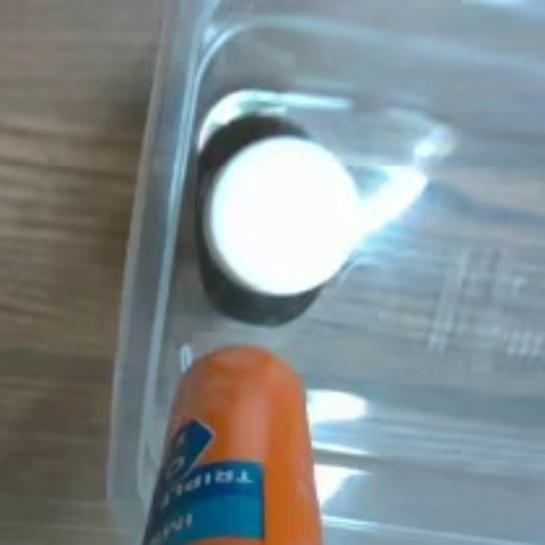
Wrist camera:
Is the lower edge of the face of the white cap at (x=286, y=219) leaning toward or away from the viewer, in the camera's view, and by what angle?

1° away

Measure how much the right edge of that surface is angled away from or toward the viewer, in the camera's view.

5° away

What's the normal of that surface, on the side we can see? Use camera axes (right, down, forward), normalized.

(0.07, 0.07, -0.99)

